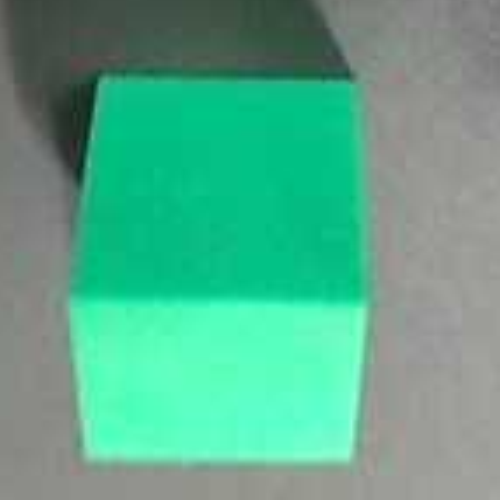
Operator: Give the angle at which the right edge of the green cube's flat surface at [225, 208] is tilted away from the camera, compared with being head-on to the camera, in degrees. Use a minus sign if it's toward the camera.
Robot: -1
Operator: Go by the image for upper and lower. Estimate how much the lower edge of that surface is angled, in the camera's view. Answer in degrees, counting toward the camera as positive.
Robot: 32
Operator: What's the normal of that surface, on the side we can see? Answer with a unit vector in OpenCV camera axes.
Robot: x=0.00, y=-0.50, z=-0.87
